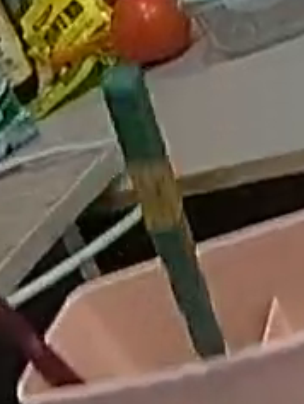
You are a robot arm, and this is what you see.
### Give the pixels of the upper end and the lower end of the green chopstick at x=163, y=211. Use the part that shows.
x=116, y=63 and x=214, y=358

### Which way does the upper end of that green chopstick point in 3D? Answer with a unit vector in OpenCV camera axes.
x=-0.24, y=-0.68, z=-0.69

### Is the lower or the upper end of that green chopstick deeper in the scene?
The lower end.

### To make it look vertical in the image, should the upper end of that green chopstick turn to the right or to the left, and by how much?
Turn it to the right by 18°.

